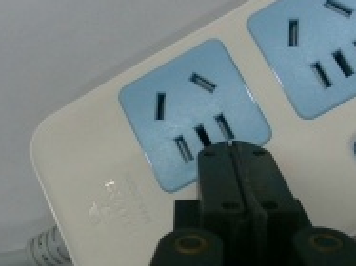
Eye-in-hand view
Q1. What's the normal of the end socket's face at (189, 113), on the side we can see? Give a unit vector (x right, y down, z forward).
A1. [-0.23, -0.17, -0.96]

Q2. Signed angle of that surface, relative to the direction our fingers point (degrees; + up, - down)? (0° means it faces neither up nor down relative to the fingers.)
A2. 25

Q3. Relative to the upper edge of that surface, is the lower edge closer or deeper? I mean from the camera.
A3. closer

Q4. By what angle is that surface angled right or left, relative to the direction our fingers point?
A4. 12° left

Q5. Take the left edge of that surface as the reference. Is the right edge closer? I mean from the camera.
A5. yes

